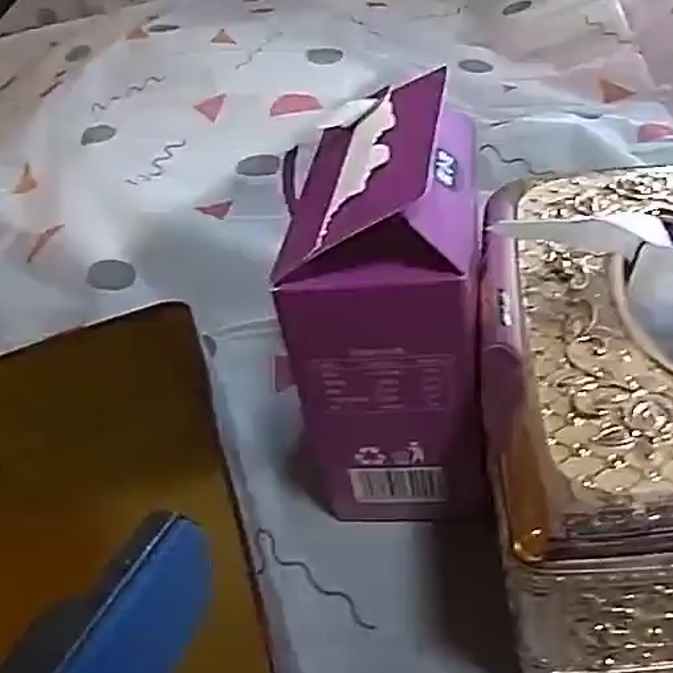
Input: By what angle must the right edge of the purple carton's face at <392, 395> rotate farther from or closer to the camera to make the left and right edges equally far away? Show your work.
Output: Normal (right, down, forward): [-0.12, 0.65, -0.75]
Result: turn it 5 degrees farther from the camera
